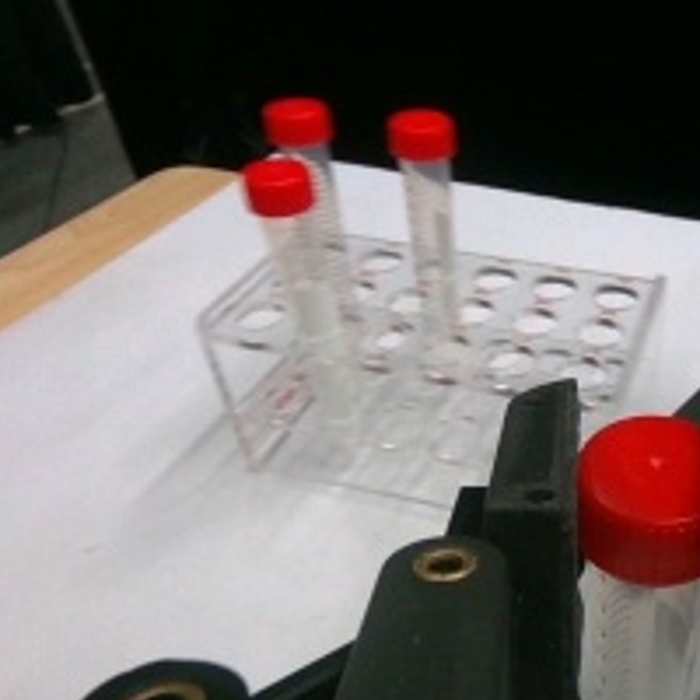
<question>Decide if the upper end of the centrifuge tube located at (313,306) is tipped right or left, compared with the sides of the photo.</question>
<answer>Left.</answer>
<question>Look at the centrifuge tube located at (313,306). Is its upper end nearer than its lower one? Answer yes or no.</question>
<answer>Yes.</answer>
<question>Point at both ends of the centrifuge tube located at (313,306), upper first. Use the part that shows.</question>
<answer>(270,159) and (353,441)</answer>
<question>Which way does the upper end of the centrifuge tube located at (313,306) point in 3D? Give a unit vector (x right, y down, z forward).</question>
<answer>(-0.20, -0.79, -0.57)</answer>
